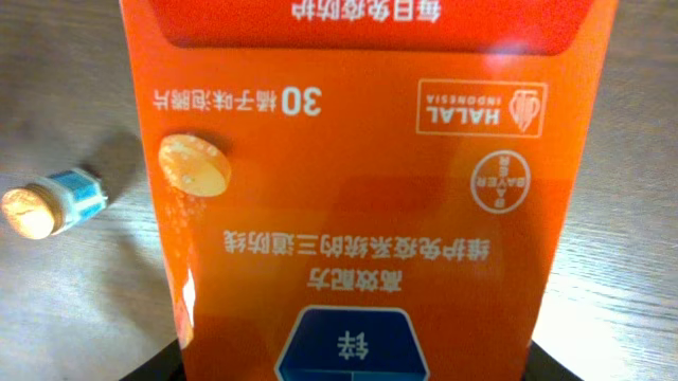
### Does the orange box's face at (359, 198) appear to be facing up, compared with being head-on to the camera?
Nope

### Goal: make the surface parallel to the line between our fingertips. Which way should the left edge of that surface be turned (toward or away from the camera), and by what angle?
Turn it 1° toward the camera

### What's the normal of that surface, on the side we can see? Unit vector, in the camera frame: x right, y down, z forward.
(-0.01, 0.22, -0.98)

